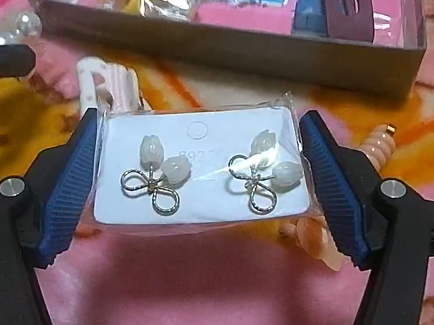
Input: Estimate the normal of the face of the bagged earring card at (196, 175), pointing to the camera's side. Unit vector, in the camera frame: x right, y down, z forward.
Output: (0.00, -0.39, -0.92)
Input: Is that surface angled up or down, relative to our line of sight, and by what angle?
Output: up by 21°
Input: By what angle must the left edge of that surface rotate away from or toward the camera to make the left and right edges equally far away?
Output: turn it toward the camera by 3°
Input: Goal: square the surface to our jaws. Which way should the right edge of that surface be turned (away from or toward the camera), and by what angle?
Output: turn it away from the camera by 2°
